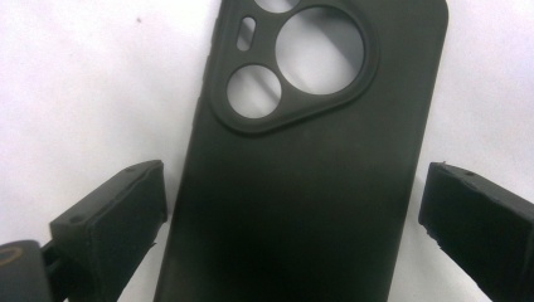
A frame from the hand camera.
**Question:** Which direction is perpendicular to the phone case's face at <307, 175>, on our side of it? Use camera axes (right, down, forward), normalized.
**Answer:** [0.00, 0.00, -1.00]

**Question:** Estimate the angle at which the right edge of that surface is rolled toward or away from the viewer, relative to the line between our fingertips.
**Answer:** 0°

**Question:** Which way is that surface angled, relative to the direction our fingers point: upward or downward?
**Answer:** up

